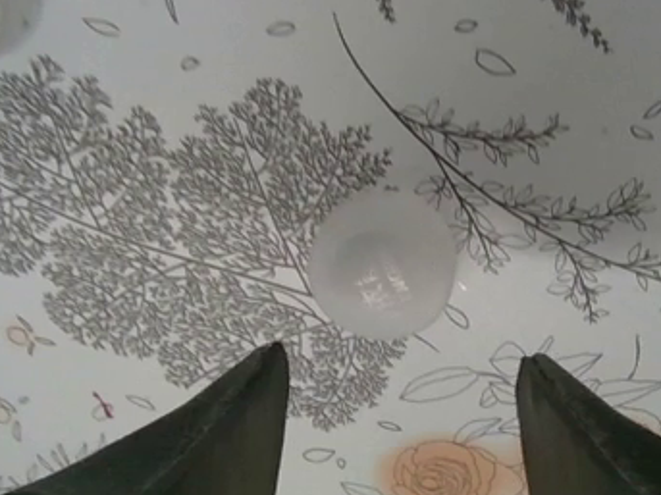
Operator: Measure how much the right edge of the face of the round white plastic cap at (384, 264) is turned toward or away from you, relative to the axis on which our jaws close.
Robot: 6° toward
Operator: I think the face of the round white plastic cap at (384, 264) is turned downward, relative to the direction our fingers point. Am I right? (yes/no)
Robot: No
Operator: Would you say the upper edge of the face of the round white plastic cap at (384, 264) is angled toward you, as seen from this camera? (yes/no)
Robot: Yes
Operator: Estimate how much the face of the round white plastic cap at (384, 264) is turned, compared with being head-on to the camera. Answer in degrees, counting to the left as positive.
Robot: 8
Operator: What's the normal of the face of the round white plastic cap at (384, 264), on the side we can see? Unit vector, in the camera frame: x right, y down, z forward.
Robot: x=-0.19, y=0.42, z=-0.89
